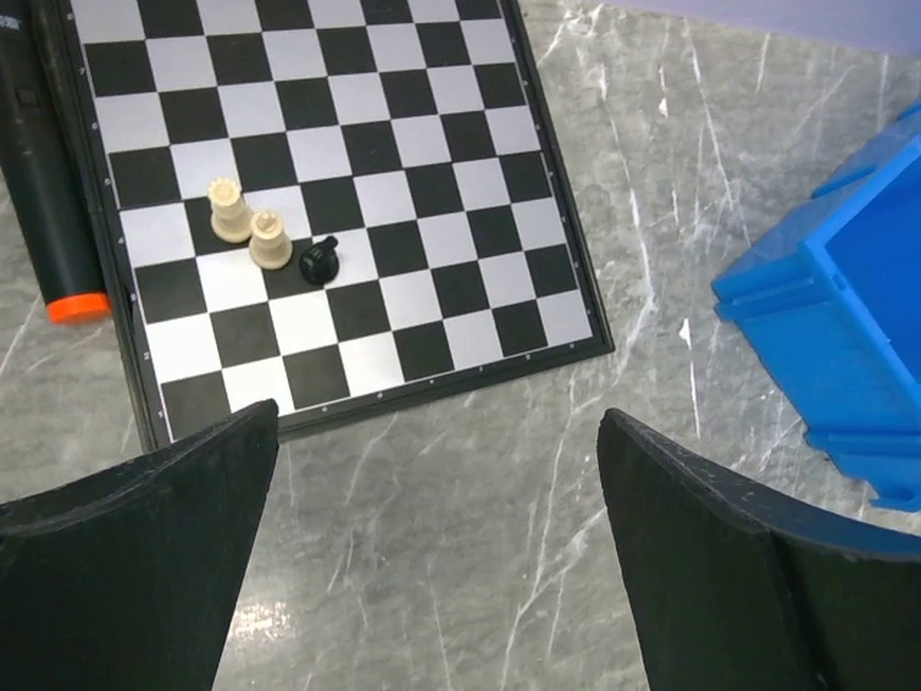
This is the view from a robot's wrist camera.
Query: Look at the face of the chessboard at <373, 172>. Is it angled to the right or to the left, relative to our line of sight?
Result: to the right
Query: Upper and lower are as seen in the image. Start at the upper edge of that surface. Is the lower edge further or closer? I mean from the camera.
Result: closer
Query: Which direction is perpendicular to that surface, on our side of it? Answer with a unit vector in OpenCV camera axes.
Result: [0.28, -0.13, -0.95]
